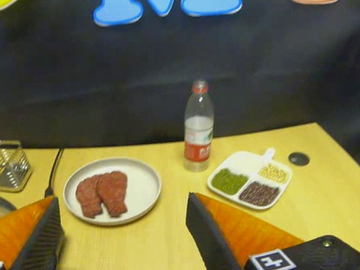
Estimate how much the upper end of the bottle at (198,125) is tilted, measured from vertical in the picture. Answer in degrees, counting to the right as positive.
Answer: 2
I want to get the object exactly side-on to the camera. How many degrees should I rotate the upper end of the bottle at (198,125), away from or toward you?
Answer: turn it 20° away from me
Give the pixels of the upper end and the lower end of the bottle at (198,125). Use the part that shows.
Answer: (199,80) and (195,171)
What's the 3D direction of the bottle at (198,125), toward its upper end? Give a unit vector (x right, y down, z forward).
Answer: x=0.01, y=-0.93, z=-0.37
